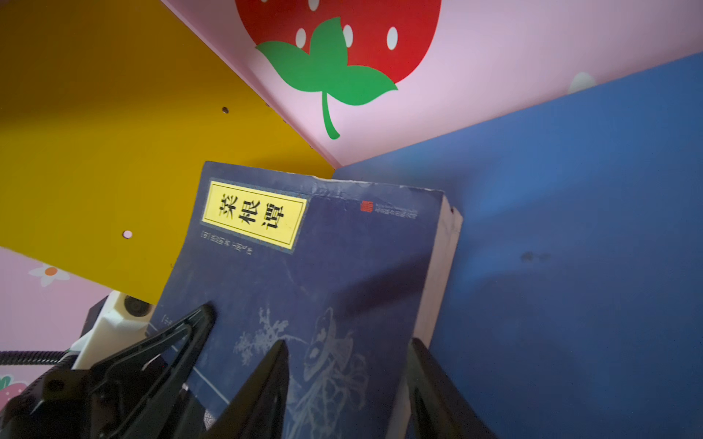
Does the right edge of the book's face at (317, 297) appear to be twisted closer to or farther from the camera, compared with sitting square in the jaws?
Closer.

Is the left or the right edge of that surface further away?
Left.

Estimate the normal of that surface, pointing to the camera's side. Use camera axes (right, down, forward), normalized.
[-0.44, -0.27, -0.86]

